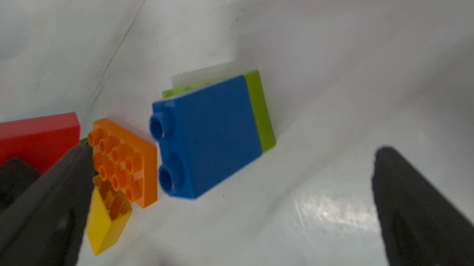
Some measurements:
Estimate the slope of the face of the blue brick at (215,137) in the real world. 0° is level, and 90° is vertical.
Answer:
88 degrees
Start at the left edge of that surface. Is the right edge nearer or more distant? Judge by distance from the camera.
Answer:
more distant
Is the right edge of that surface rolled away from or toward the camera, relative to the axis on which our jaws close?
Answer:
away from the camera
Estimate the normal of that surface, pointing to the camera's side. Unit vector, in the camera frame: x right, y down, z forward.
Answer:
[0.68, -0.08, -0.73]
